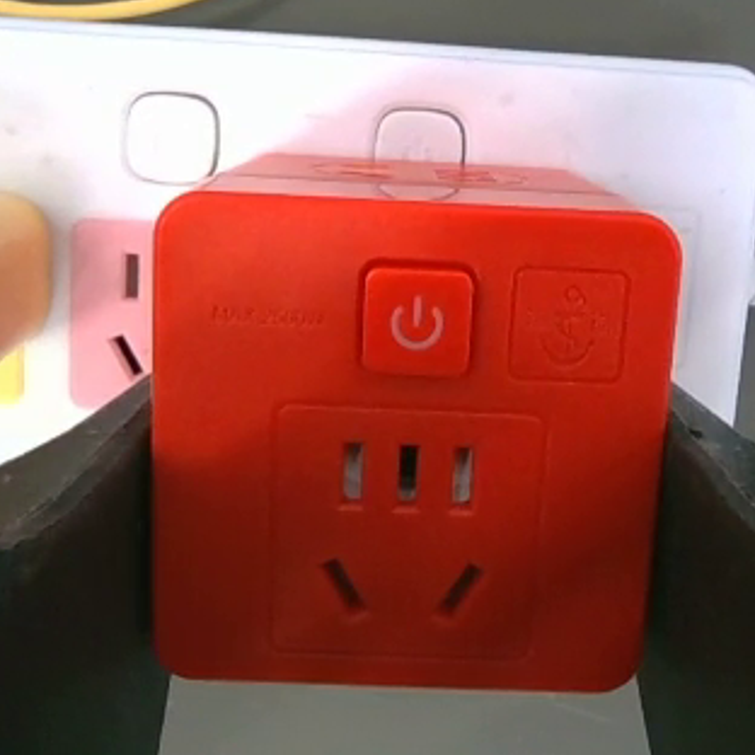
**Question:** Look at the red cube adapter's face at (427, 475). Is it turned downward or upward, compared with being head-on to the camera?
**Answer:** Down.

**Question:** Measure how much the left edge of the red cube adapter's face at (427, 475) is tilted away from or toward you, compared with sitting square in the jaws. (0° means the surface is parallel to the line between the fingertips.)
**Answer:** 1 deg toward.

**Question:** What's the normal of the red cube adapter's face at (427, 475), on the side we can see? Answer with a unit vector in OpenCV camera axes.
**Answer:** x=-0.02, y=0.25, z=-0.97

